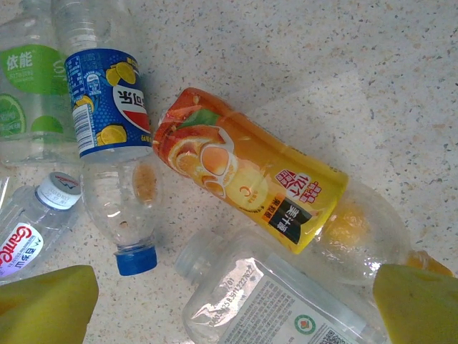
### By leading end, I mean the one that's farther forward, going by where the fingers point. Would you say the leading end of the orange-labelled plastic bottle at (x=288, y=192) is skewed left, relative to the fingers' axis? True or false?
true

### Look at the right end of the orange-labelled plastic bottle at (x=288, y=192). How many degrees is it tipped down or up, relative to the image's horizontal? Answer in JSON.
{"direction": "down", "degrees": 32}

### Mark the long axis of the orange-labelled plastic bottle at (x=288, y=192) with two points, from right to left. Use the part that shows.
(x=440, y=289) and (x=165, y=113)

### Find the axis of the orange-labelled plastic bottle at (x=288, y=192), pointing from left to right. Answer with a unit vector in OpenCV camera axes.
x=0.82, y=0.53, z=-0.22

